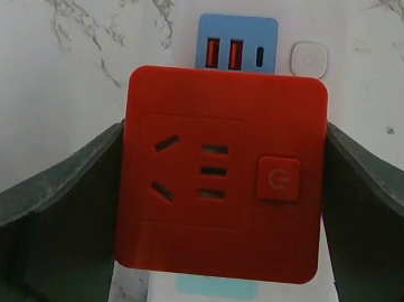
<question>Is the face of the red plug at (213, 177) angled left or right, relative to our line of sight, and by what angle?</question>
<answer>4° left</answer>
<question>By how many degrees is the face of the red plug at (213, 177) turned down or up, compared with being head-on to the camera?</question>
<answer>7° down</answer>
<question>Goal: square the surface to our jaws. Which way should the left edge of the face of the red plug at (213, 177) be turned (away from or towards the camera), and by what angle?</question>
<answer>turn it 3° towards the camera</answer>
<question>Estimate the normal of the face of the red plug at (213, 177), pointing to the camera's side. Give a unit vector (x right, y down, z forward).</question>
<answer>[-0.10, 0.06, -0.99]</answer>
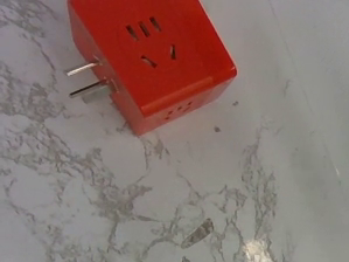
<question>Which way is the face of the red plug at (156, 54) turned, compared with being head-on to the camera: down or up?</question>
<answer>up</answer>
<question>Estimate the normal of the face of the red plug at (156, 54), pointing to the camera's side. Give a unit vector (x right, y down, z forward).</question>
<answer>[0.13, -0.17, -0.98]</answer>
